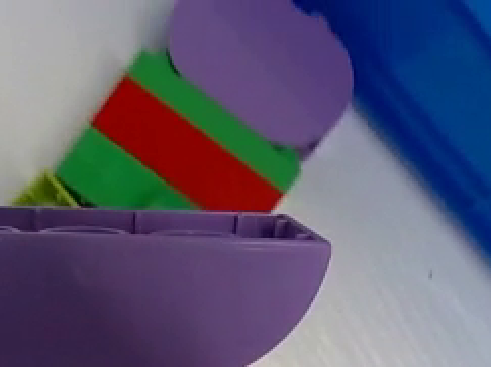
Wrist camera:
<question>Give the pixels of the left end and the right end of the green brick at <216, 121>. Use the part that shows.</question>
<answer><136, 61> and <294, 180></answer>
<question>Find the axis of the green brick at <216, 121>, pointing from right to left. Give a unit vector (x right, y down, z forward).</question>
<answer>[-0.81, -0.59, 0.02]</answer>
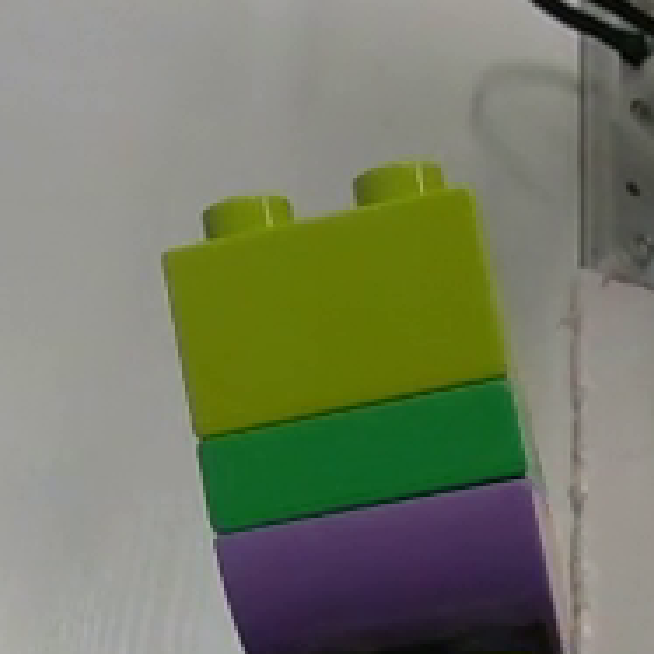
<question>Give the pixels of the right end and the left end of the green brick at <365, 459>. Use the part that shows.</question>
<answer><521, 430> and <206, 490></answer>
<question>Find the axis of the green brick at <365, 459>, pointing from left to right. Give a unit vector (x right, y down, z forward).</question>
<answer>[0.97, -0.20, -0.16]</answer>
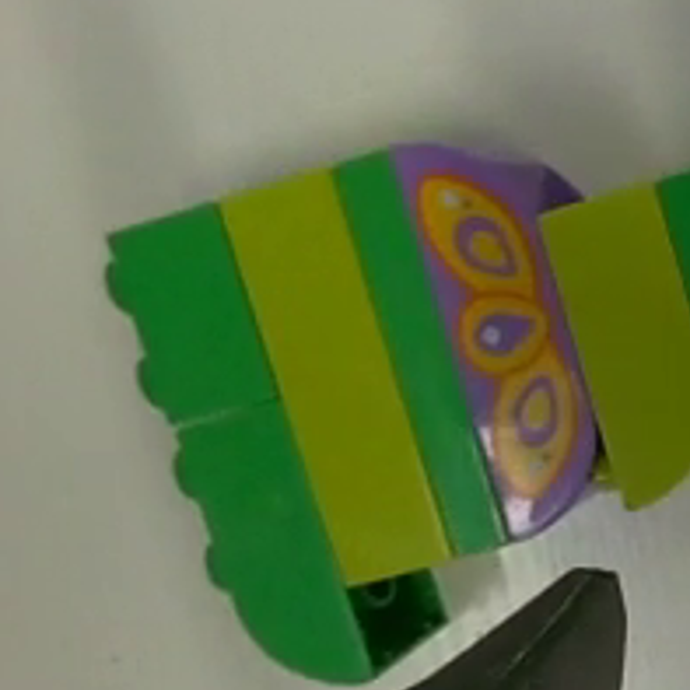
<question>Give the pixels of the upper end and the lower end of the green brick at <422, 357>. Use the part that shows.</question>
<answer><361, 157> and <481, 551></answer>
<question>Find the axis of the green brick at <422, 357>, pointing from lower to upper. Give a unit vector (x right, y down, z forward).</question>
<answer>[-0.27, -0.96, 0.04]</answer>
